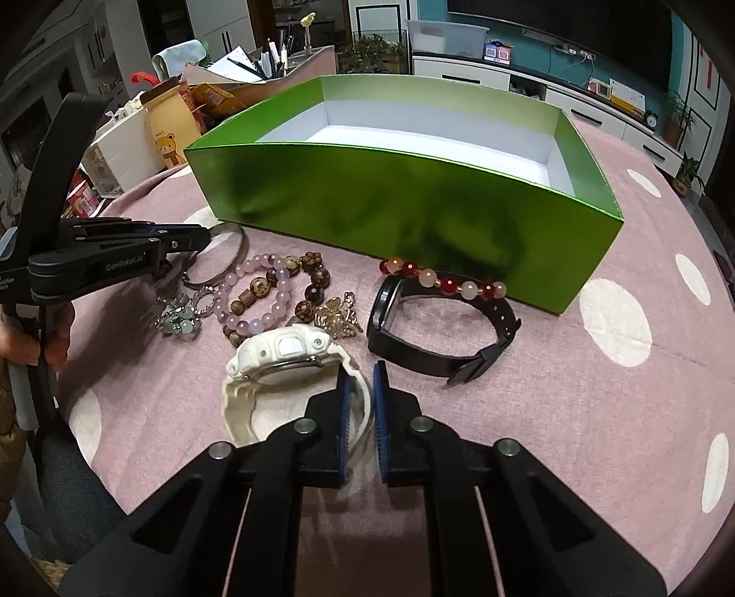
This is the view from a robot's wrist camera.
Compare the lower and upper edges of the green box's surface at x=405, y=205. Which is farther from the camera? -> the lower edge
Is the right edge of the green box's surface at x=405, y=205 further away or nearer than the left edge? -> nearer
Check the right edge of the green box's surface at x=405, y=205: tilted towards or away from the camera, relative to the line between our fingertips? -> towards the camera
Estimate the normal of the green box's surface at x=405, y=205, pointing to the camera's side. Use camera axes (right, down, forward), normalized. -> [-0.40, 0.77, -0.49]
